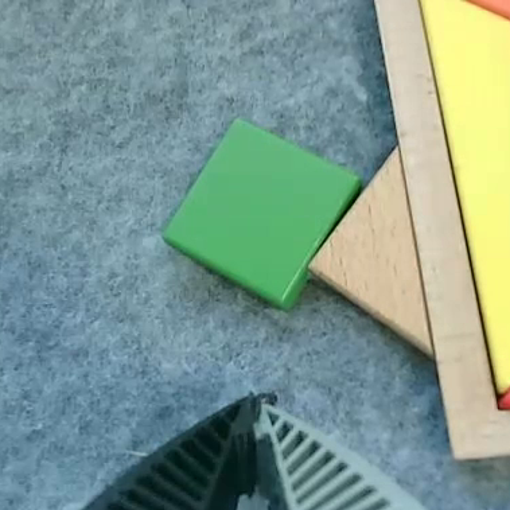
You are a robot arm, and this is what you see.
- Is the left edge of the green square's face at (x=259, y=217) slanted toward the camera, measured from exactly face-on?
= nope
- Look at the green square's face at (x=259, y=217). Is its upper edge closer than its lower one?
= nope
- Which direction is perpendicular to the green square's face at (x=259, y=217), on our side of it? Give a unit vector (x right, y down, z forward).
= [-0.26, -0.27, -0.93]
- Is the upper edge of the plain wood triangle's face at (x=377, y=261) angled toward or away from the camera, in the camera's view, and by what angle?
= away from the camera by 15°
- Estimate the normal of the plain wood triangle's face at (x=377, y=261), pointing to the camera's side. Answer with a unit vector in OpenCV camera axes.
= [-0.24, -0.27, -0.93]
